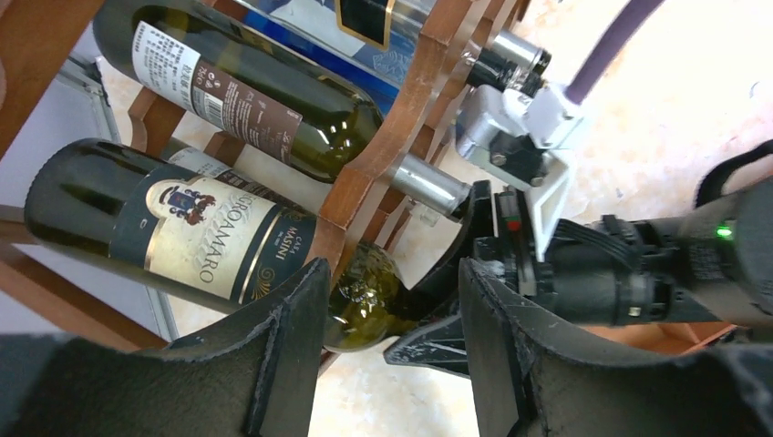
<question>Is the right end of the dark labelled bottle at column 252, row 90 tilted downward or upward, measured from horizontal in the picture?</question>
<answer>Downward</answer>
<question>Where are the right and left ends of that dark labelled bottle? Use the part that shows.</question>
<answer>column 370, row 147 and column 95, row 14</answer>
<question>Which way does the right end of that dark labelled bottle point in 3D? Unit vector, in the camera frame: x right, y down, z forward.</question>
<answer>[0.90, 0.44, -0.03]</answer>
